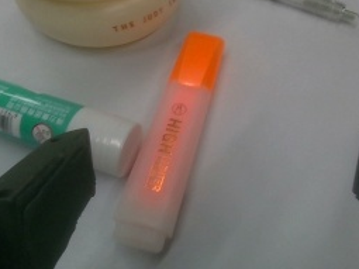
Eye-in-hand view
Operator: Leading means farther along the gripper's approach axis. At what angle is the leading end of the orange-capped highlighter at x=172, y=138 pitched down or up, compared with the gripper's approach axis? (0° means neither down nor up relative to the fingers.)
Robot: Up by 41°.
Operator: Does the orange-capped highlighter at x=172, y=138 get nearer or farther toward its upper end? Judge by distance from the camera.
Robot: Farther.
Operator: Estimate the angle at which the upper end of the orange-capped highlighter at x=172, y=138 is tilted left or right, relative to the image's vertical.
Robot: Right by 19°.
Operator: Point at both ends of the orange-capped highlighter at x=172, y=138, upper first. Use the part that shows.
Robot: x=208, y=34 and x=135, y=247
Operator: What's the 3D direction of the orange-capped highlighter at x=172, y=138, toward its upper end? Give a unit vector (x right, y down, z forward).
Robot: x=0.28, y=-0.85, z=0.46
